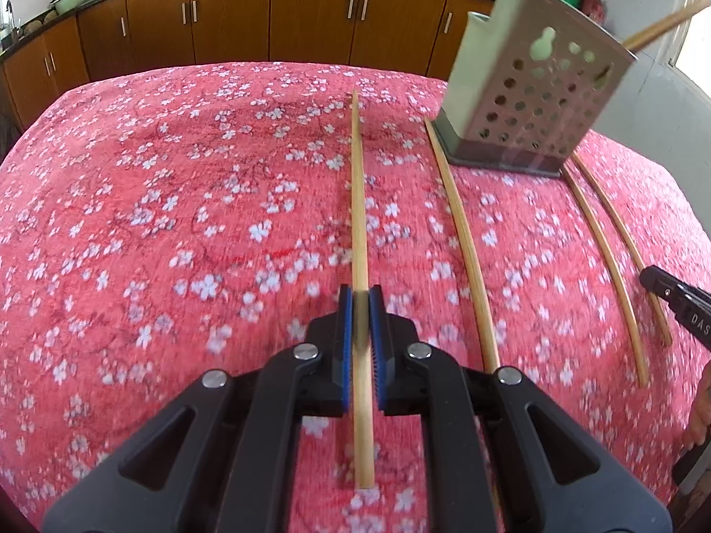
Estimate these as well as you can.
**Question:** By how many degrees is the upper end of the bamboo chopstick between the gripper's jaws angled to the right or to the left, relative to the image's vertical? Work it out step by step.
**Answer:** Ends: upper 355,90; lower 364,489
Result: 1 deg left

